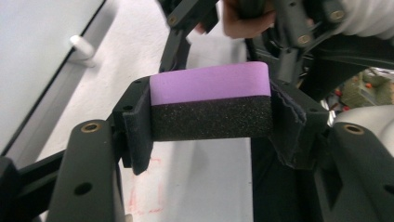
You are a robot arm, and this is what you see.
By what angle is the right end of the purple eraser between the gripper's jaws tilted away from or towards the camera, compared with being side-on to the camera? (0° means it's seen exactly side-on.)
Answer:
towards by 3 degrees
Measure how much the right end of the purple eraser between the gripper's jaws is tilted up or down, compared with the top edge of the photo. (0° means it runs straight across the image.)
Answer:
up by 7 degrees
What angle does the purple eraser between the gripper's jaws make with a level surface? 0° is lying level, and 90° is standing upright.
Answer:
23 degrees
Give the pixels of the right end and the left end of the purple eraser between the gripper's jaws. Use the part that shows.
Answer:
268,77 and 150,91
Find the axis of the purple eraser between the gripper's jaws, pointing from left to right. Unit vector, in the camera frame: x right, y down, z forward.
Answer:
[0.99, -0.10, -0.11]
